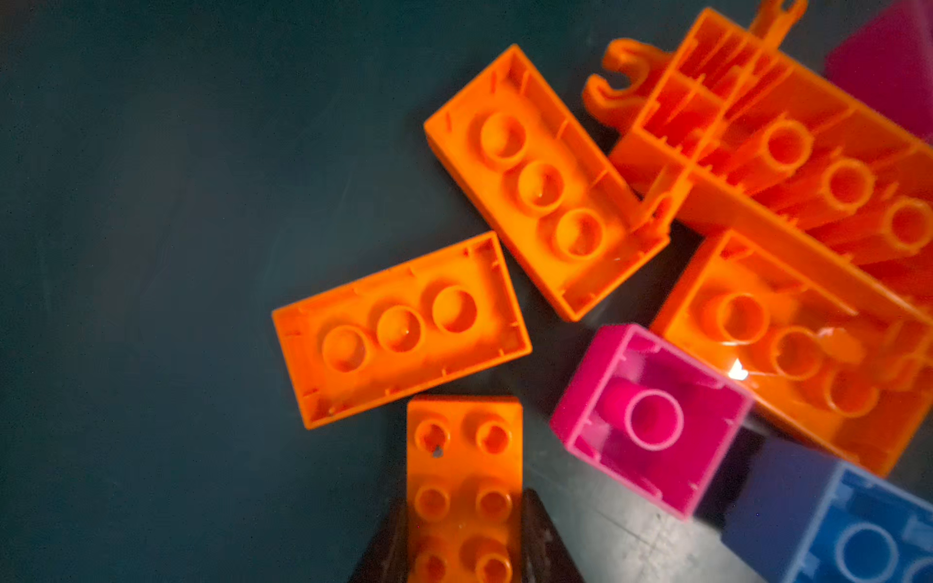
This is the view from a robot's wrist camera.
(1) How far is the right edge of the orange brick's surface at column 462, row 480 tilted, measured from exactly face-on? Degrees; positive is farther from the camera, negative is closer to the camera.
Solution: 1
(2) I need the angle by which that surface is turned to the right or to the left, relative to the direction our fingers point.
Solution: 0°
